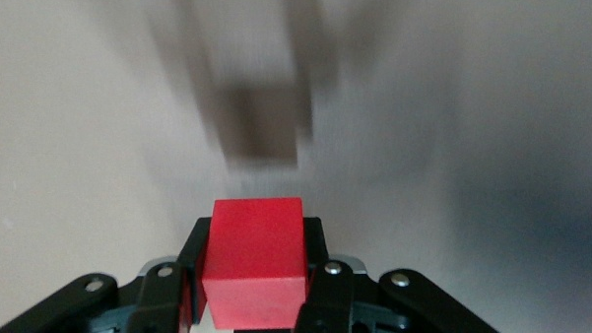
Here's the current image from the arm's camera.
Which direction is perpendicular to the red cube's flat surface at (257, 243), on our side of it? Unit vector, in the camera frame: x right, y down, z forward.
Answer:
[0.02, -0.70, -0.71]
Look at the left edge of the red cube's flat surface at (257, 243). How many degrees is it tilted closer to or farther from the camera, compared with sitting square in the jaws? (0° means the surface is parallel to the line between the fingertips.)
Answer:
0 degrees.
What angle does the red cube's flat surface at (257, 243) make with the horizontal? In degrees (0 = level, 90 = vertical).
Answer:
83 degrees.
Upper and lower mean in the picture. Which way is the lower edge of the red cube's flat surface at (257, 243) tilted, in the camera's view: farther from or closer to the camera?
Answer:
Closer.
